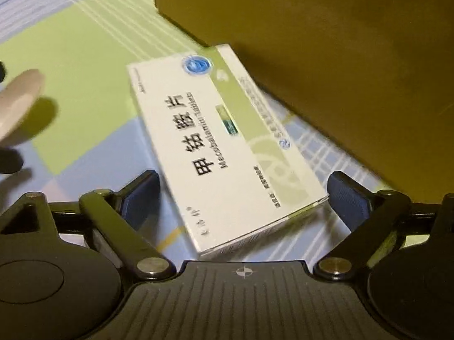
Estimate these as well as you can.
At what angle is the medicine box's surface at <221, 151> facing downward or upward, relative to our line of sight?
upward by 28°
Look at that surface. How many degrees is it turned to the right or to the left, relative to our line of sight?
to the right by 5°
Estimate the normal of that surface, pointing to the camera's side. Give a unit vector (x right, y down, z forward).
(0.09, -0.41, -0.91)
